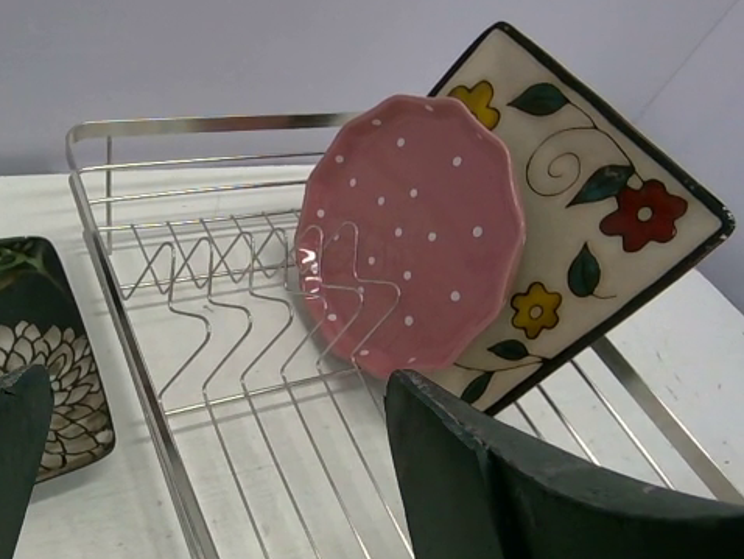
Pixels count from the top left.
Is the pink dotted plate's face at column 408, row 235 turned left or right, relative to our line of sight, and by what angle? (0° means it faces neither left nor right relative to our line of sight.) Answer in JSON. {"direction": "left", "degrees": 38}
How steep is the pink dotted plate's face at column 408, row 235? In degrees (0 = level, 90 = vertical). 74°
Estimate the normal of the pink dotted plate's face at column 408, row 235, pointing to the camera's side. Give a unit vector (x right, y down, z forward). [-0.65, -0.03, -0.76]
